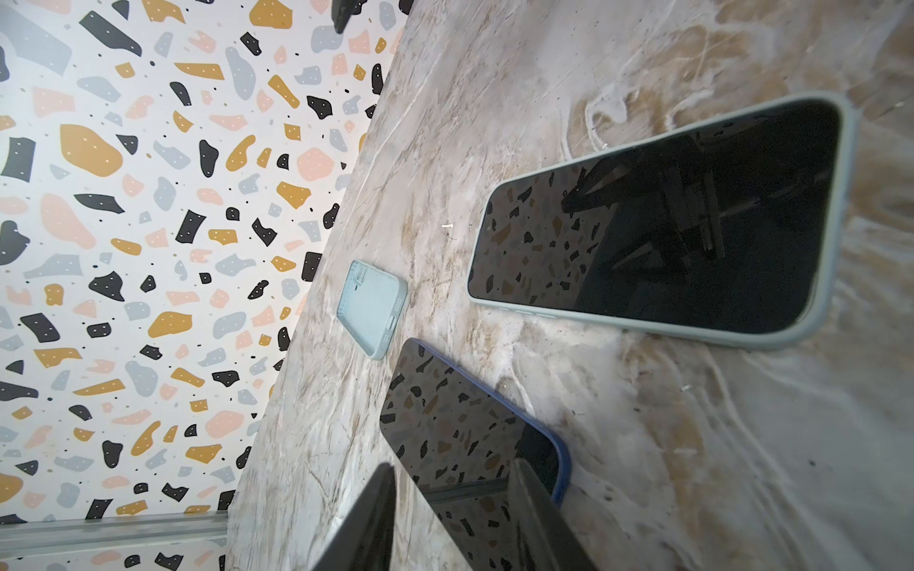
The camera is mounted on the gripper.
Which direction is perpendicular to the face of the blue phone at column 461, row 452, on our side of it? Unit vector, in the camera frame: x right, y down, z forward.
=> (-0.75, -0.29, -0.59)
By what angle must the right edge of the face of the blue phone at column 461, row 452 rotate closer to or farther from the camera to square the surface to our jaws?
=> turn it 49 degrees farther from the camera
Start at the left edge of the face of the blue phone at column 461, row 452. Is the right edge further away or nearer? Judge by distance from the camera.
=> nearer
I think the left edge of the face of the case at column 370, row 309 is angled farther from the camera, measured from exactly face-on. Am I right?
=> yep
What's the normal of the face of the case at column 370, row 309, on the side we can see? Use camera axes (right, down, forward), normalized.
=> (-0.77, -0.26, -0.59)
